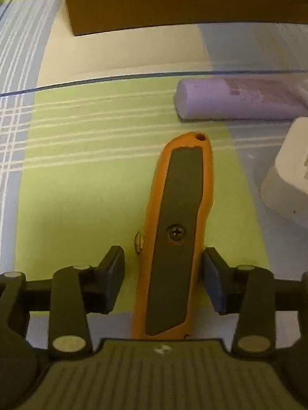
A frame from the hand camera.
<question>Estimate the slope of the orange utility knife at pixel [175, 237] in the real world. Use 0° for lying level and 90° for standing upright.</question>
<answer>9 degrees.</answer>
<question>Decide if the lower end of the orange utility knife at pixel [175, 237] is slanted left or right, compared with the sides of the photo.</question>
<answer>Left.</answer>
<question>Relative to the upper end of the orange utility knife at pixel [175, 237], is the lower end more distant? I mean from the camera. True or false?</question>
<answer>False.</answer>
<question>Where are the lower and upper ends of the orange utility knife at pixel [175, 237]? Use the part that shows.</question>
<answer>[156, 342] and [191, 130]</answer>
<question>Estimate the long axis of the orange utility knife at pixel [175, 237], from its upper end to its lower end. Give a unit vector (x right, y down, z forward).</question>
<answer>x=-0.18, y=0.83, z=-0.53</answer>
